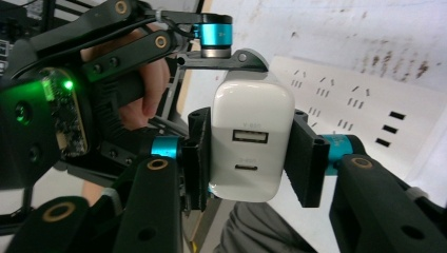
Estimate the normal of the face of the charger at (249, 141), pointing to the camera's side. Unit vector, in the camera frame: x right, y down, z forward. [-0.04, 0.32, -0.95]
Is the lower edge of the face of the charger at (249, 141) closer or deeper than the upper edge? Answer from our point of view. Deeper
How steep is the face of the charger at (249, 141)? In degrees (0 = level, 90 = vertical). 56 degrees
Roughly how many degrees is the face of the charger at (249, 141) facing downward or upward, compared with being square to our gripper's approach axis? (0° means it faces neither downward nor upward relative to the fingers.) Down by 1 degree
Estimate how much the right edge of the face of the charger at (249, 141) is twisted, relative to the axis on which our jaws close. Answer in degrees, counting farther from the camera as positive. -3
